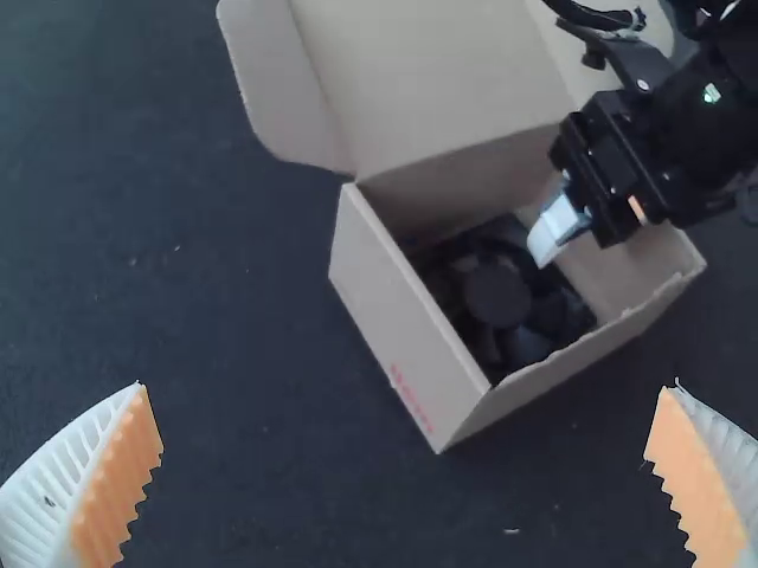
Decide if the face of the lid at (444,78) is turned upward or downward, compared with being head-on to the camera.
Upward

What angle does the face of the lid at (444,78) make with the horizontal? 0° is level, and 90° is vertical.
29 degrees

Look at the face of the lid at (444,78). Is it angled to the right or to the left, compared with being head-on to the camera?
To the right

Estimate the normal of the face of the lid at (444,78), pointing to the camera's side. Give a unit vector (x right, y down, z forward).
(0.37, -0.07, -0.93)

